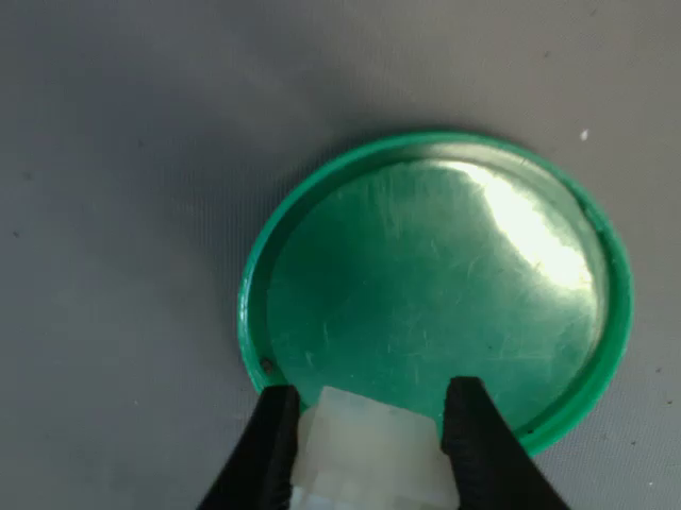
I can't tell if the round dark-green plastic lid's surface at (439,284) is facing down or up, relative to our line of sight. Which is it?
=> down
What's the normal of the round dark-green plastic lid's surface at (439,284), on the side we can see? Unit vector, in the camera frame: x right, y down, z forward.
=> x=-0.02, y=0.37, z=-0.93
